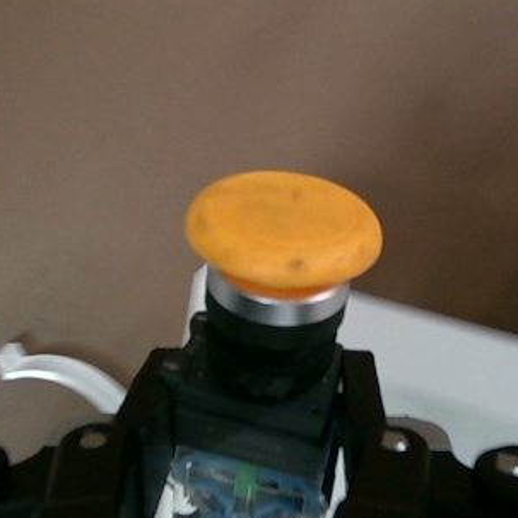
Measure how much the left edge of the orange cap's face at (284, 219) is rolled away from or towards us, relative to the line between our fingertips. 6 degrees towards us
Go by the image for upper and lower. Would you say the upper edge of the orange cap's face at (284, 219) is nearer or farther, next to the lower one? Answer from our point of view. farther
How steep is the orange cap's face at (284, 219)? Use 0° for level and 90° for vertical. 81 degrees
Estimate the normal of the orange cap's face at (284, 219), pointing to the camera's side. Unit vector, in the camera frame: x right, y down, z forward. (0.06, -0.80, -0.60)
